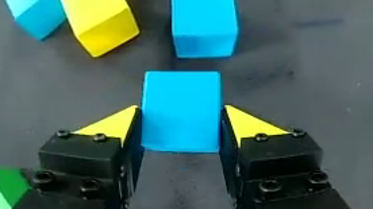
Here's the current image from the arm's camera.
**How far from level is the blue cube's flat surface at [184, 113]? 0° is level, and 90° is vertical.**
3°.

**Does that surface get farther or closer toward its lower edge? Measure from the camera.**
Closer.

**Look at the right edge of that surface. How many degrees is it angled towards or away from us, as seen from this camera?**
3° towards us.

